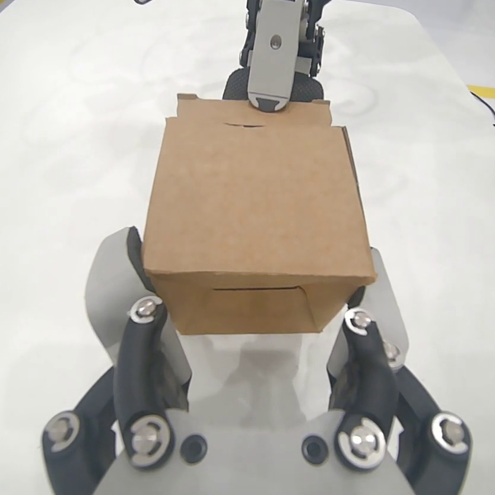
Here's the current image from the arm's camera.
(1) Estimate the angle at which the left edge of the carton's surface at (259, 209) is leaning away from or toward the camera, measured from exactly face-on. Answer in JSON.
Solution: {"direction": "toward", "degrees": 3}
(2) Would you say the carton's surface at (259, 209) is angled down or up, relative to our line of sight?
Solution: Up.
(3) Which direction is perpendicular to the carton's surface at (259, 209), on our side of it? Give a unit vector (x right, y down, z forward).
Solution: (0.01, -0.52, -0.85)
